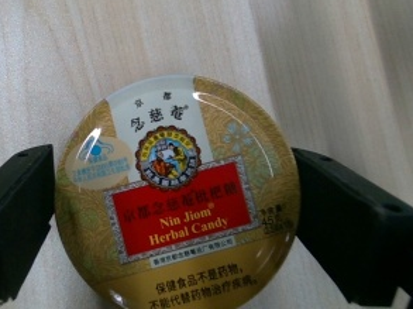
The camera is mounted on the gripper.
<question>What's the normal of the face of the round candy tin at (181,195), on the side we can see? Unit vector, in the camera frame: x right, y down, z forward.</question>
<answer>x=0.22, y=0.02, z=-0.98</answer>
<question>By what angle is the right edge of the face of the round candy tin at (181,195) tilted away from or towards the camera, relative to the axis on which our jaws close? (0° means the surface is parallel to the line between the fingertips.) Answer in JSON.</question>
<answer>{"direction": "none", "degrees": 0}</answer>
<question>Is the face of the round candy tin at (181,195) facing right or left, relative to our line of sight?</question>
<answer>Right.</answer>
